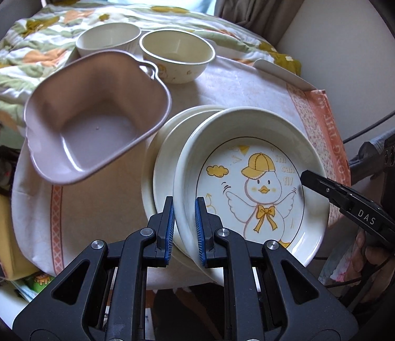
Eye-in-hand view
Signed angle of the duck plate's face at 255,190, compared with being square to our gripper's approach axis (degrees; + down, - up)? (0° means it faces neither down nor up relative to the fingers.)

-36

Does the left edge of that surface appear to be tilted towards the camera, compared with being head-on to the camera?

yep

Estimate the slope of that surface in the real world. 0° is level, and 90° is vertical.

8 deg

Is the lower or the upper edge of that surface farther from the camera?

upper

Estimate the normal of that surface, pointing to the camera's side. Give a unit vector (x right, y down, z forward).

x=0.18, y=-0.30, z=-0.94

